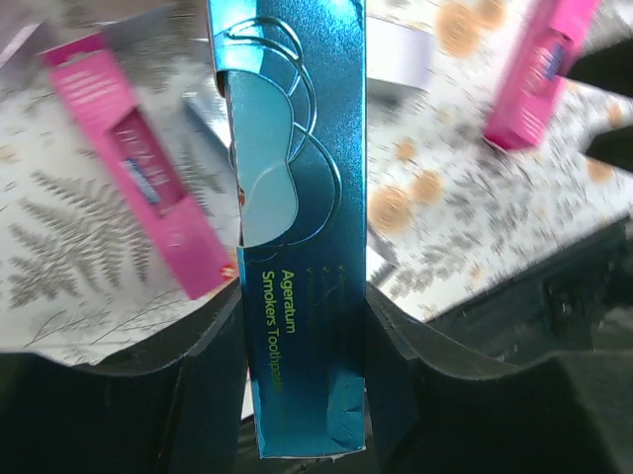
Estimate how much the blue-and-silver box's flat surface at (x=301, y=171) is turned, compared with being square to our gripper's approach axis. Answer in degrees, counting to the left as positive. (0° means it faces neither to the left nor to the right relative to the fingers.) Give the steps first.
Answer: Normal (right, down, forward): x=0.11, y=0.29, z=-0.95
Fingers: x=-0.01, y=-0.76, z=0.65
Result: -7
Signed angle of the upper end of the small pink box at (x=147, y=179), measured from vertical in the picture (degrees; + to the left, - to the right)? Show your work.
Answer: Ends: upper (x=68, y=44); lower (x=213, y=289)
Result: 31
